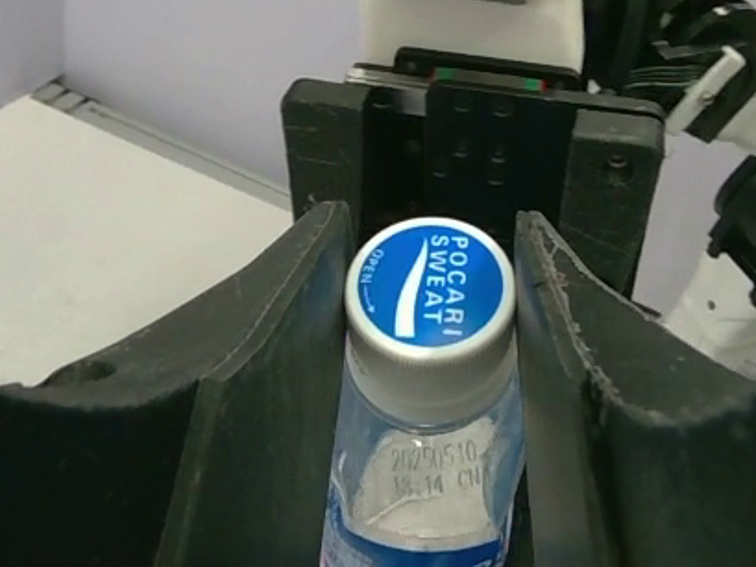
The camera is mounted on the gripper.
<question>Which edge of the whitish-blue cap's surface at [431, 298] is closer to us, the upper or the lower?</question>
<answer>lower</answer>
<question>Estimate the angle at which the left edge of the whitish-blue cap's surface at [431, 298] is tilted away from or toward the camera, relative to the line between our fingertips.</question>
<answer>2 deg toward</answer>
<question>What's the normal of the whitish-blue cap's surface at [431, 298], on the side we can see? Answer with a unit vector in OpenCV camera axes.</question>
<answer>(-0.04, -0.60, -0.80)</answer>
